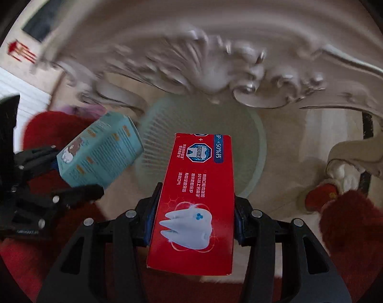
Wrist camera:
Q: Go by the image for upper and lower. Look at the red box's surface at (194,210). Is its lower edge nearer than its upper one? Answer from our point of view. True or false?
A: True
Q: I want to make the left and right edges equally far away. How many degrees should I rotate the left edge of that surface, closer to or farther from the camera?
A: Turn it closer to the camera by 3°
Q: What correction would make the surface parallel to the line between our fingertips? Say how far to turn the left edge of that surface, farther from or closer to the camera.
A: Turn it closer to the camera by 3°
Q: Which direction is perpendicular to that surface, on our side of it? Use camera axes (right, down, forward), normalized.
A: (-0.07, -0.63, -0.78)
